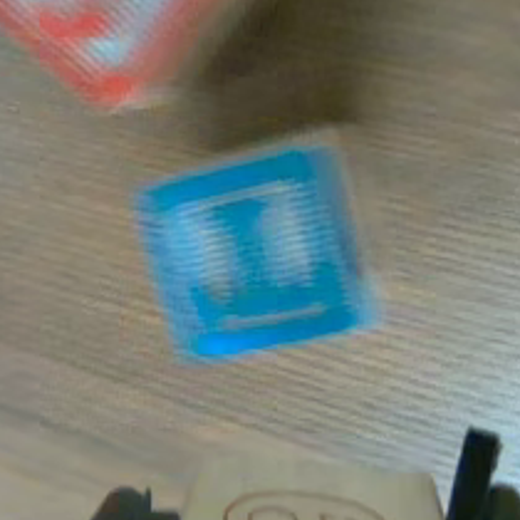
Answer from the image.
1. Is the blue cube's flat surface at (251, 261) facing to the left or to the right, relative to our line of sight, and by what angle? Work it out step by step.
Normal (right, down, forward): x=-0.26, y=0.27, z=-0.93
Result: 16° left
